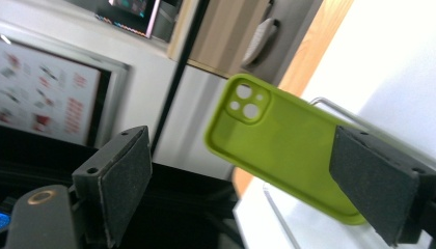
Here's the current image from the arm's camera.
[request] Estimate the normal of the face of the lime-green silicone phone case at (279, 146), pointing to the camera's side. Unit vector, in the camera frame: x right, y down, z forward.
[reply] (-0.29, 0.26, -0.92)
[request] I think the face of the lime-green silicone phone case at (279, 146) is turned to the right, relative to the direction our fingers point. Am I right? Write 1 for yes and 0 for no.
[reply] 0
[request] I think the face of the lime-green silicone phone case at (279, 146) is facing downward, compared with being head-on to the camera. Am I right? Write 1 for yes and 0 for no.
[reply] 1
